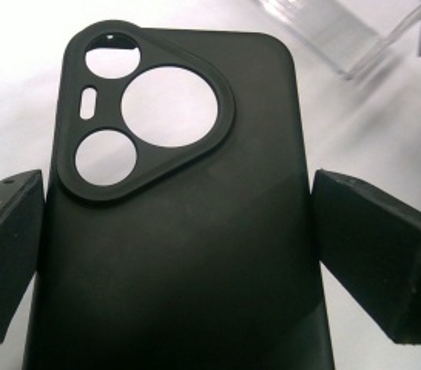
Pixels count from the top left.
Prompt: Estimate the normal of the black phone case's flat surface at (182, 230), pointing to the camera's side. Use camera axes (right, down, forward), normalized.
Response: [0.19, -0.25, -0.95]

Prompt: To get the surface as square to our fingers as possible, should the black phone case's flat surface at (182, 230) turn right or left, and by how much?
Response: 0°.

